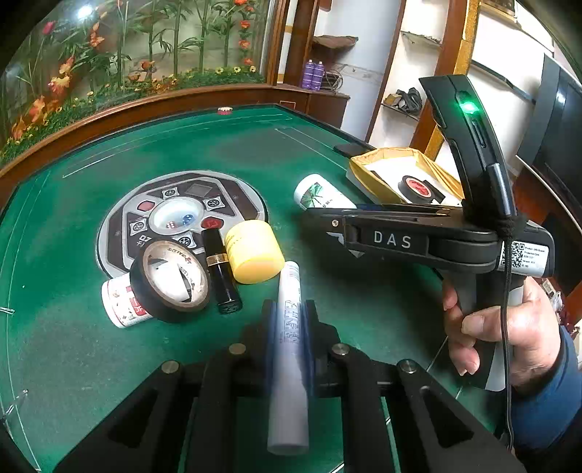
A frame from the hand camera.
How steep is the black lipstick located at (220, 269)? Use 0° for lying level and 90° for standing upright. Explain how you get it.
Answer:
Ends: upper (209, 225); lower (232, 312)
Axis, lower to upper (right, down, forward): x=-0.38, y=-0.76, z=0.52
Up: x=0.16, y=-0.70, z=-0.69
Result: 7°.
